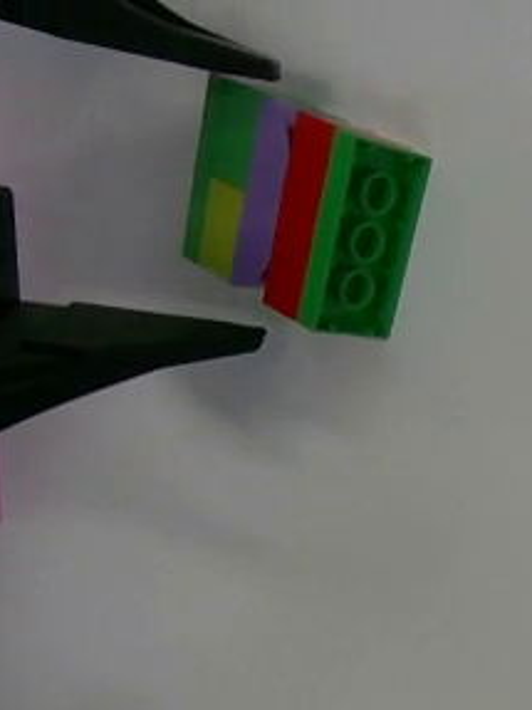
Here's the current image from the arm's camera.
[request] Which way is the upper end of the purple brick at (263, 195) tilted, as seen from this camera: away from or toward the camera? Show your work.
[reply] Ends: upper (281, 100); lower (246, 287)
Axis, lower to upper (right, down, forward): (0.21, -0.93, -0.31)
Result: toward
